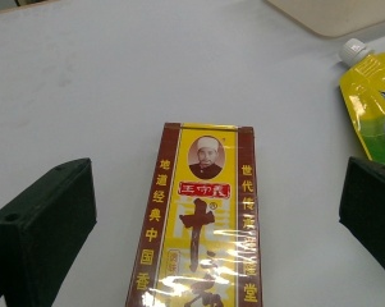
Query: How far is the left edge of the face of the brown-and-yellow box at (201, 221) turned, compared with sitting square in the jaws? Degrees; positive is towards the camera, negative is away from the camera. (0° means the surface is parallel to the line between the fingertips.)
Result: -1
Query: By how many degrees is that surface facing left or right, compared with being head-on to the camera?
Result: right by 2°
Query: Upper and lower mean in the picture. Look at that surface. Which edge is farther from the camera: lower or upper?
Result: upper
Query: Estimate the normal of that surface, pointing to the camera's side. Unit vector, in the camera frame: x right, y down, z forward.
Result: [0.00, -0.62, -0.78]
